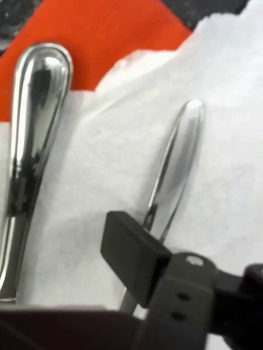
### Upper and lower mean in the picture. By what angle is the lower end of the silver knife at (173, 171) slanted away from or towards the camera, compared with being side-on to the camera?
away from the camera by 11°

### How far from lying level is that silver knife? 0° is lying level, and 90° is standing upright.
1°

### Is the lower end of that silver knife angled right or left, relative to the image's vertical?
left

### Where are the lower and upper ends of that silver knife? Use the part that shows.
(154, 239) and (194, 99)

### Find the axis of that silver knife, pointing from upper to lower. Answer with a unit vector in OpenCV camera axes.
x=-0.21, y=0.96, z=0.21

